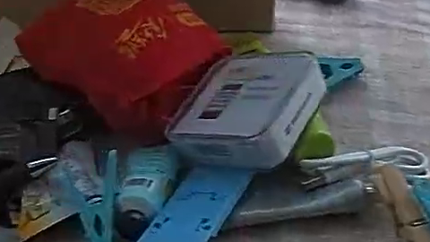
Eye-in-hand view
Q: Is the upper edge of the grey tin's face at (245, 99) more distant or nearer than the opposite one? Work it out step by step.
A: Normal (right, down, forward): x=-0.44, y=-0.73, z=-0.53
Result: More distant.
